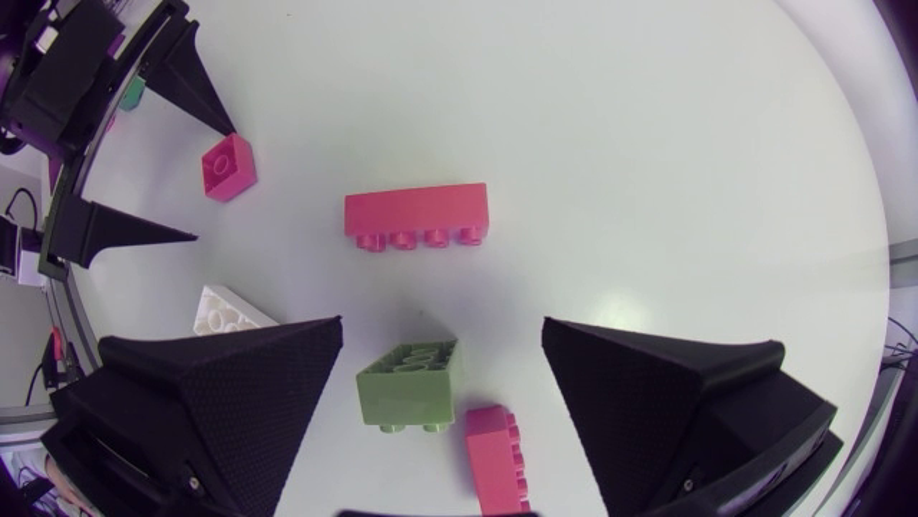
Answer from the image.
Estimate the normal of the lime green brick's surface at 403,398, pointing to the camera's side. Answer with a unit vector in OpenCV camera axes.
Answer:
(-0.04, -0.11, -0.99)
